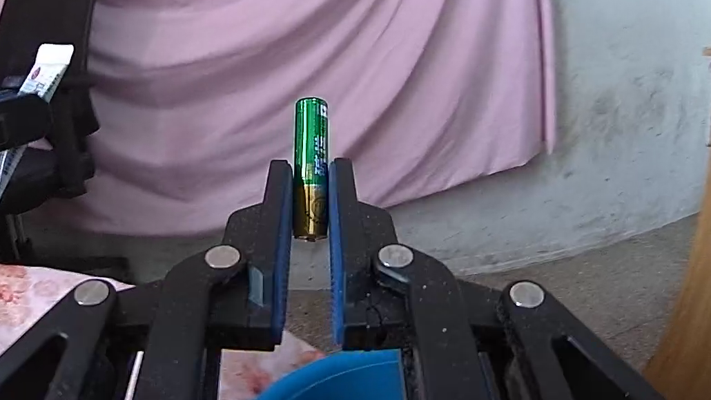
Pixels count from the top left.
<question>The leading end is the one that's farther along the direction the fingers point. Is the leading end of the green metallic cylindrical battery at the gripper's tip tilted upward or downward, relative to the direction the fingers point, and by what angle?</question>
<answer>40° up</answer>
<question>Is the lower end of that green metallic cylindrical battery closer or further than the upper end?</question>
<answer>Closer</answer>
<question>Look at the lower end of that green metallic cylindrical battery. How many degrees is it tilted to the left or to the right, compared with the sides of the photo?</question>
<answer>3° left</answer>
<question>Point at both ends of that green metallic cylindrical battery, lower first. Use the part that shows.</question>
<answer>(308, 240) and (314, 97)</answer>
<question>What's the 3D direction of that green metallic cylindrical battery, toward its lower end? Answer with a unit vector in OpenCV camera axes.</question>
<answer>[0.00, 0.95, -0.31]</answer>
